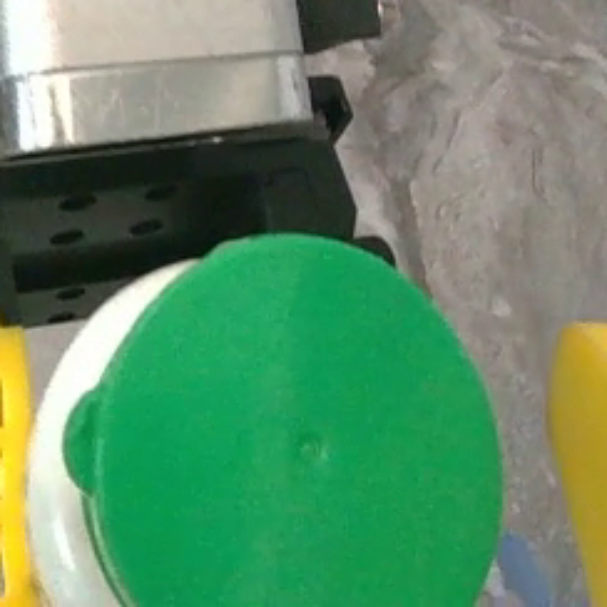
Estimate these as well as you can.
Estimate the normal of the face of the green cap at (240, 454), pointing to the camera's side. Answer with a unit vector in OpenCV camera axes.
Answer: [0.29, -0.13, -0.95]
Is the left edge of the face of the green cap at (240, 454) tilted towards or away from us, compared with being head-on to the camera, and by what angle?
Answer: 13° towards us.
